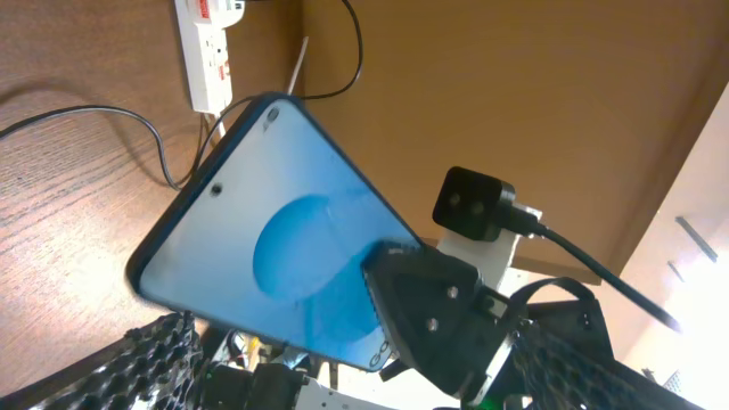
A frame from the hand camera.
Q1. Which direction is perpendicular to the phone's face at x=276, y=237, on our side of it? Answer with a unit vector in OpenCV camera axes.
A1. (0.68, 0.34, -0.65)

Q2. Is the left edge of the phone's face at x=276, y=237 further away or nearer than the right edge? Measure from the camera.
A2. nearer

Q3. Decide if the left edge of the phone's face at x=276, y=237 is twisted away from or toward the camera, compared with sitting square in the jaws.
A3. toward

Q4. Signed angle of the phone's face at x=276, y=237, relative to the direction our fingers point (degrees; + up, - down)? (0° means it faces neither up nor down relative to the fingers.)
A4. -1

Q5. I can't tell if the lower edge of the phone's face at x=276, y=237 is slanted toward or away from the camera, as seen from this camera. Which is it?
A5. away

